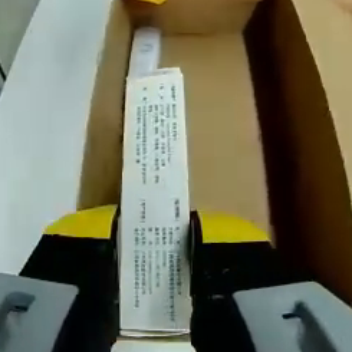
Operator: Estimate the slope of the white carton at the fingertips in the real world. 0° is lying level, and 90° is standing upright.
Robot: 4 degrees
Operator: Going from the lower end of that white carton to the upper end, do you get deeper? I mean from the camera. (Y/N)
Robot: Y
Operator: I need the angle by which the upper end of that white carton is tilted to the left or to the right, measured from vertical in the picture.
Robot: 2 degrees to the right
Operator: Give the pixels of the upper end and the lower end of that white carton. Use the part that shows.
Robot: (x=158, y=69) and (x=150, y=336)
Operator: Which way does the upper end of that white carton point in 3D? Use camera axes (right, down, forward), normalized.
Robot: [0.00, -0.97, 0.25]
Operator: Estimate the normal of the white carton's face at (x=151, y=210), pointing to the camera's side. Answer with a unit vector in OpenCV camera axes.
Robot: [-0.06, -0.25, -0.97]
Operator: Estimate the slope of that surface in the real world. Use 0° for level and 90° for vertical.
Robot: 4 degrees
